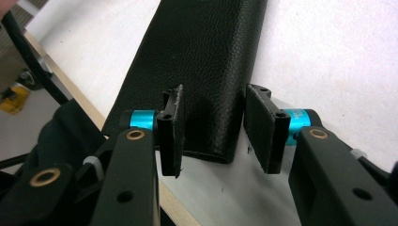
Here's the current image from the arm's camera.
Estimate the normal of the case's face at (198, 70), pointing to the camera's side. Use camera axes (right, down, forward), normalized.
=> (-0.44, -0.41, -0.80)
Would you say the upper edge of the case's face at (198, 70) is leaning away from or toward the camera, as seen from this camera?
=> Away.
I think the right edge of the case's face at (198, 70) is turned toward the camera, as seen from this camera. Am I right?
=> Yes.
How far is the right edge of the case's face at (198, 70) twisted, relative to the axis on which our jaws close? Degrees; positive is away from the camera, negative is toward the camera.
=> -26
